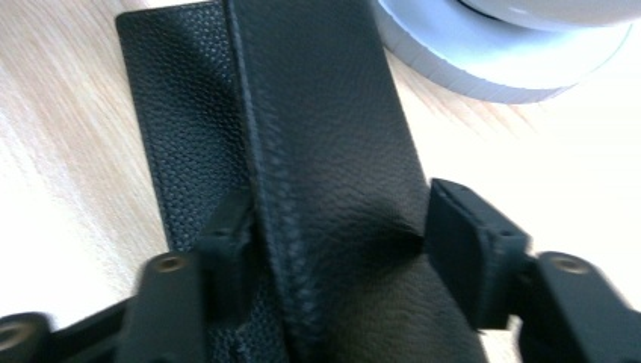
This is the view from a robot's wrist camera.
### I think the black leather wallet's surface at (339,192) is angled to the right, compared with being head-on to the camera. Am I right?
yep

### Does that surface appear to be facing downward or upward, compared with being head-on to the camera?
up

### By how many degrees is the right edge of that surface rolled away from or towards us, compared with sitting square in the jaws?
away by 33°

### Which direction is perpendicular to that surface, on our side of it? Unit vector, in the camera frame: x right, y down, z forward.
x=0.56, y=-0.32, z=-0.77

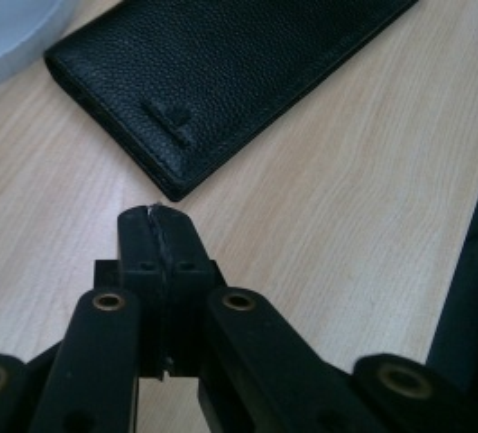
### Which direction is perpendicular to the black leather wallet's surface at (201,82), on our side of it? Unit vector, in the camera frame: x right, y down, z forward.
x=0.31, y=-0.32, z=-0.90

